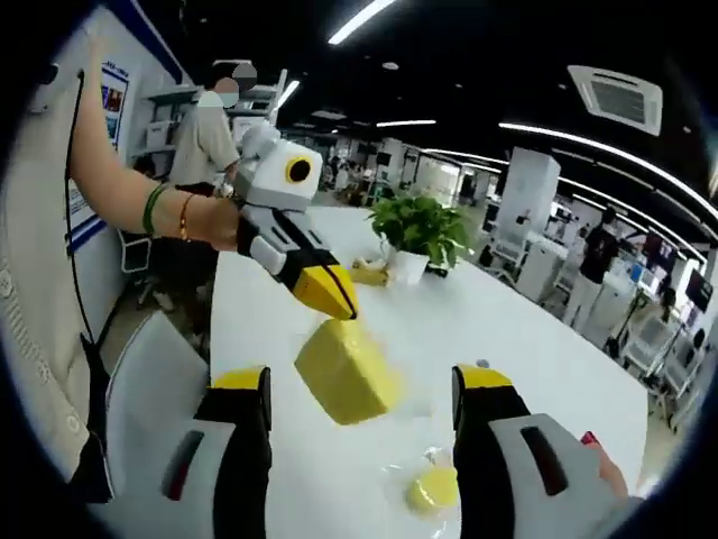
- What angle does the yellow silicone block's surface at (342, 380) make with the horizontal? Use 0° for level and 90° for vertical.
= 71 degrees.
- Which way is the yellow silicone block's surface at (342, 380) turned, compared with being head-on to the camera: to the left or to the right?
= To the left.
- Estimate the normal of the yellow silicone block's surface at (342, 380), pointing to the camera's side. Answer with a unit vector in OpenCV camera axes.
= (-0.53, -0.04, -0.85)
